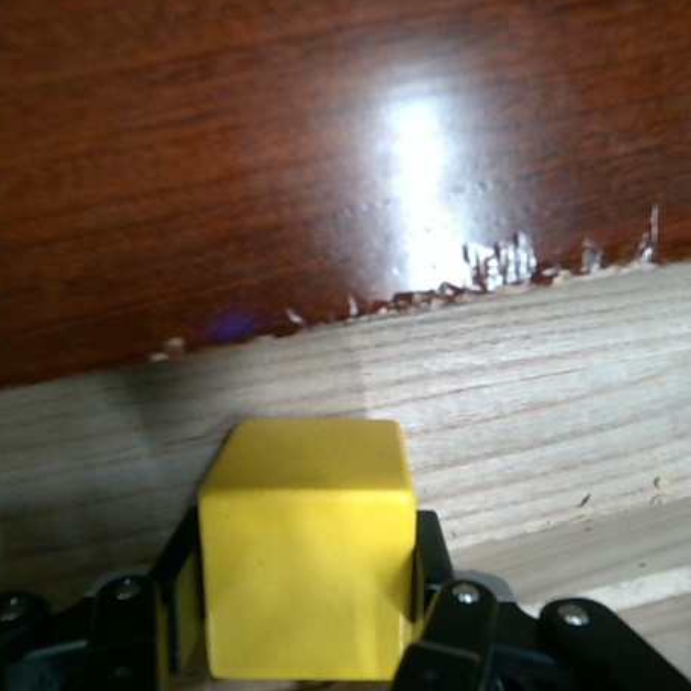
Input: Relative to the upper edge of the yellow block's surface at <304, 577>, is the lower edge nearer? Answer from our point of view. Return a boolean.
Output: False
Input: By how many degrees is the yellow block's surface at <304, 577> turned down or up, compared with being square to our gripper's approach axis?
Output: 0 degrees.
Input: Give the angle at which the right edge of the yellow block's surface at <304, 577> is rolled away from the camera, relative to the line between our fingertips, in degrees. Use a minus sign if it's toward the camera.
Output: 1
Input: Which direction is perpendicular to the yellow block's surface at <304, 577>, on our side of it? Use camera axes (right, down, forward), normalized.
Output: [0.01, 0.14, -0.99]
